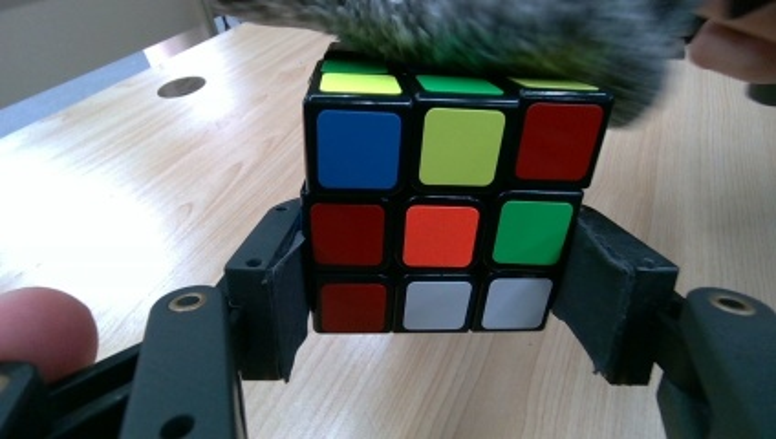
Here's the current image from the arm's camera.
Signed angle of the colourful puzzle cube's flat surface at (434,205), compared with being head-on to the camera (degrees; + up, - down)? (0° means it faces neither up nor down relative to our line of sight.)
-25
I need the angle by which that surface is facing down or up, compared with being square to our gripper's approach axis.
9 deg down
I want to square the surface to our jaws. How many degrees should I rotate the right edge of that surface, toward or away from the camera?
turn it 3 deg toward the camera
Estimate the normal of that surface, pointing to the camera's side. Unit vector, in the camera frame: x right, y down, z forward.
[0.05, 0.44, -0.89]
